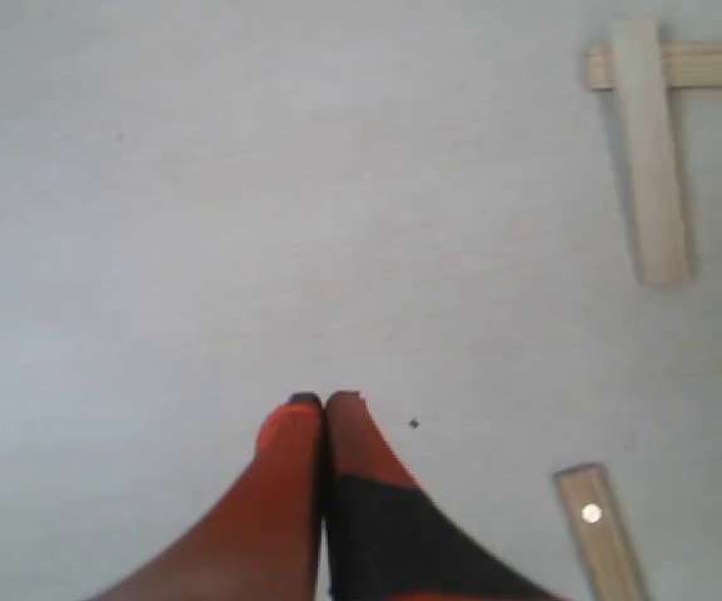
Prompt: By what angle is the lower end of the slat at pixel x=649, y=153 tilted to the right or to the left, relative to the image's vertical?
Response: to the right by 8 degrees

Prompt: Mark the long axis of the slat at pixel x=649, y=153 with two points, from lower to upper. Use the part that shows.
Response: x=668, y=283 and x=630, y=19

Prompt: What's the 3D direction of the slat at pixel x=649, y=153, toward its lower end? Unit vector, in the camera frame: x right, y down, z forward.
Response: x=0.15, y=0.99, z=0.06

